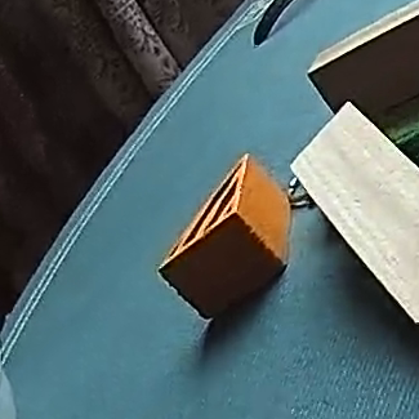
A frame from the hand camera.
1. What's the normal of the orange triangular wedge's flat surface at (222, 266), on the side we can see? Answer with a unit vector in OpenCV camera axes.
x=-0.13, y=0.51, z=-0.85
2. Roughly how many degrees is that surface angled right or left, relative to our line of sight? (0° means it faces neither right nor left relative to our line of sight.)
Left by 7°.
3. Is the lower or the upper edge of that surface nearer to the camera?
The upper edge.
